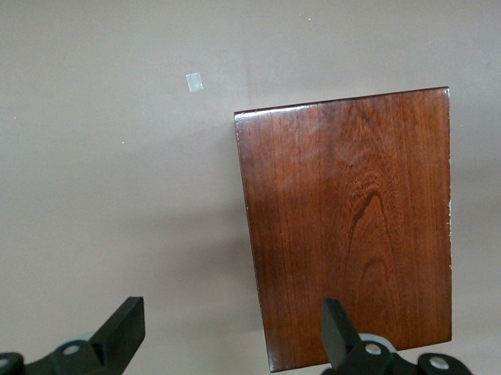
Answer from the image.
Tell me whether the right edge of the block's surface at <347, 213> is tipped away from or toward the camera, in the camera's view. away
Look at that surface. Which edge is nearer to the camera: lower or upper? upper
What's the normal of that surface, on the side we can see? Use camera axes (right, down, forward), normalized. x=0.07, y=0.16, z=-0.98
